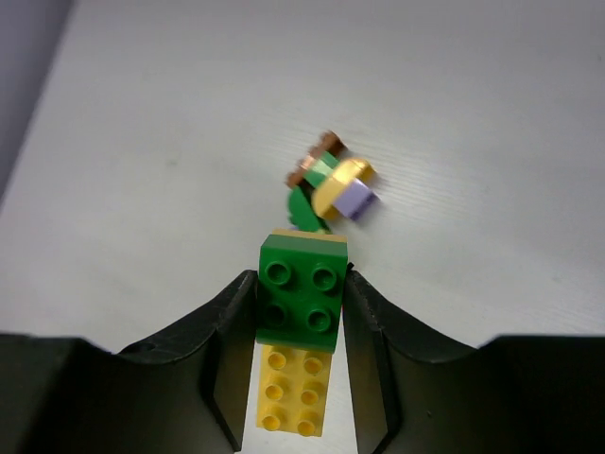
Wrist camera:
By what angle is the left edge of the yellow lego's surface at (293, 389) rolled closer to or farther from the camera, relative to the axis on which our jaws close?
Closer by 2°
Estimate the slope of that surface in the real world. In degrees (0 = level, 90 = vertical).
30°
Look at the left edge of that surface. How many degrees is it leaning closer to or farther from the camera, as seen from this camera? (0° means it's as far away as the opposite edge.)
Closer by 1°
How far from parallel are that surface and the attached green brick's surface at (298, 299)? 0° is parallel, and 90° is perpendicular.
7°
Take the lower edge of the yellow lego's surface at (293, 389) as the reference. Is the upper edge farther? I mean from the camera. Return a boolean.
False
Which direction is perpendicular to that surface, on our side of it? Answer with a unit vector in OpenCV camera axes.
[0.03, 0.23, -0.97]
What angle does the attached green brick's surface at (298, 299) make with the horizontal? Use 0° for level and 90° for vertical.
30°
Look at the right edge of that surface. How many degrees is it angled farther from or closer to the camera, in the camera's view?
Closer by 4°
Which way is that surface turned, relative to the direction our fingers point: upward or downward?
Up
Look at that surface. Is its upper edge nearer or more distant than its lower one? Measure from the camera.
Nearer
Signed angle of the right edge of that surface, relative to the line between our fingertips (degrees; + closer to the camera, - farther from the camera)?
2
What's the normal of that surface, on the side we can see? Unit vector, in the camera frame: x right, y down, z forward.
[-0.05, 0.31, -0.95]
